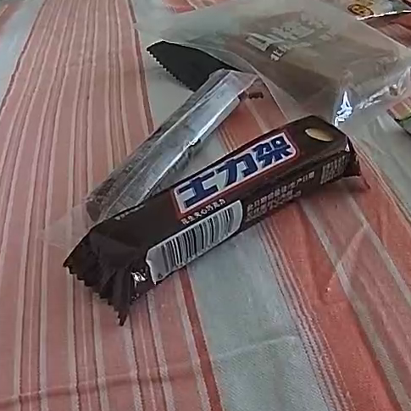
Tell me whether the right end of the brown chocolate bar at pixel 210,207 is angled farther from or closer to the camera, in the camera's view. Farther.
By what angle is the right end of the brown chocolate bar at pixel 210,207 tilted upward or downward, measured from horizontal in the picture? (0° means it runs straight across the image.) Up by 30°.
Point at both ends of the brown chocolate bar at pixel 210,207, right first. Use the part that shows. 346,133 and 79,289
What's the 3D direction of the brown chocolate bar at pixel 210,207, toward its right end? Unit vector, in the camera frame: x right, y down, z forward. (0.81, -0.47, 0.36)
